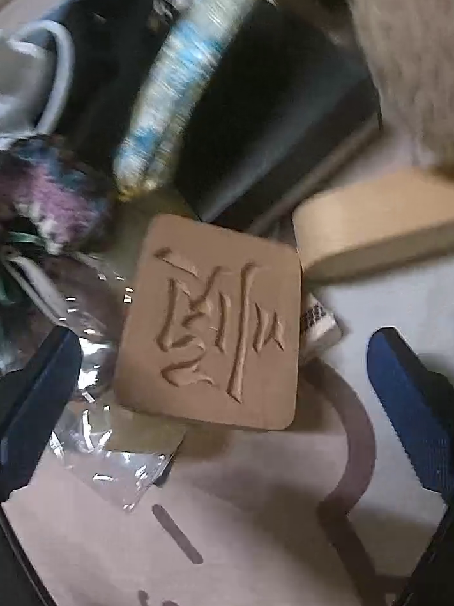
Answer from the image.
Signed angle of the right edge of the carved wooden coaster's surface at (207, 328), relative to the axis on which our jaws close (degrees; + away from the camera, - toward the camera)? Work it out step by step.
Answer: Normal (right, down, forward): (0.25, -0.24, -0.94)
Line between the fingertips: (1.00, 0.00, 0.01)
Result: 14
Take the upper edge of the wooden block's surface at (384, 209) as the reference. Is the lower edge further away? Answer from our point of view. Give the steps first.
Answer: Normal (right, down, forward): (-0.39, -0.11, -0.92)
Result: no
